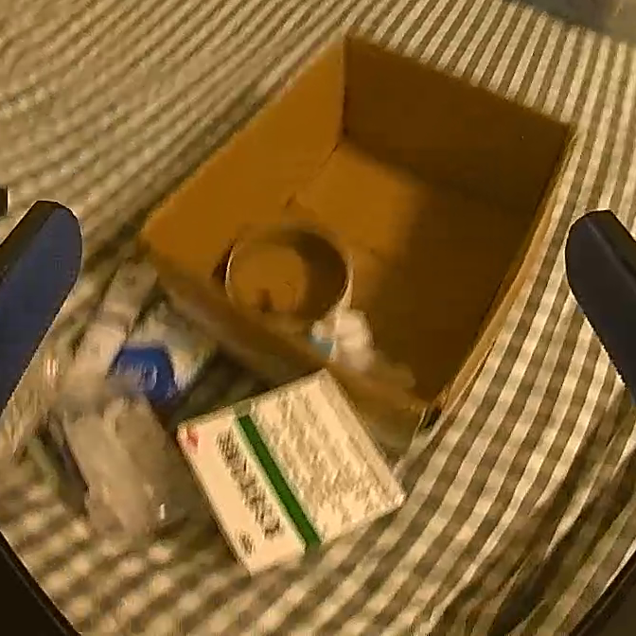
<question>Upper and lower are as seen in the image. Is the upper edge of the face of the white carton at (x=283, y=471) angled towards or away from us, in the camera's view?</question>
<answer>away</answer>
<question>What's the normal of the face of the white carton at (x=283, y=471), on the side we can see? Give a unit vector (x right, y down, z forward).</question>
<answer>(0.08, -0.44, -0.89)</answer>
